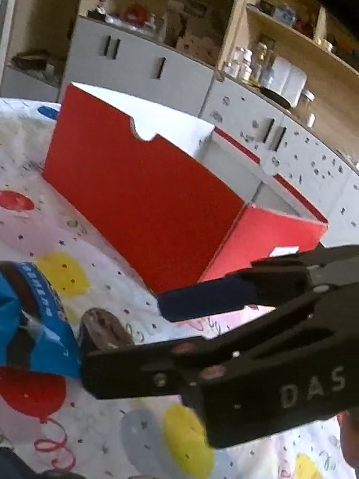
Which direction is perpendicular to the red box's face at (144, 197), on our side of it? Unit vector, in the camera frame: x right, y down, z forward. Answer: (-0.56, 0.03, -0.83)
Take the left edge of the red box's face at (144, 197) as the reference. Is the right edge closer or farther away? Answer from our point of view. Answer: Closer
